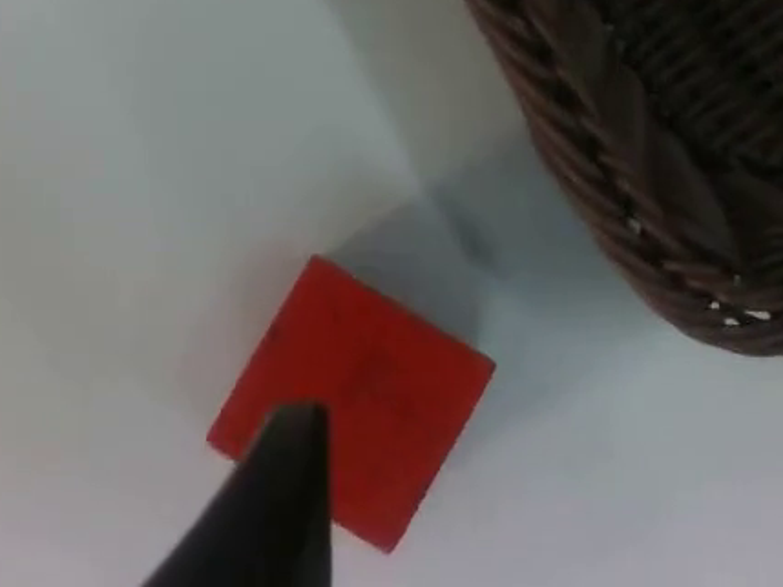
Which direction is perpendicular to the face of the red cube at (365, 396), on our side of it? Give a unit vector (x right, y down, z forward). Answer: x=0.02, y=0.01, z=-1.00
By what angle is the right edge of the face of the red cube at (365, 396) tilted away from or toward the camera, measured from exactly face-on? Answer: 0 degrees.
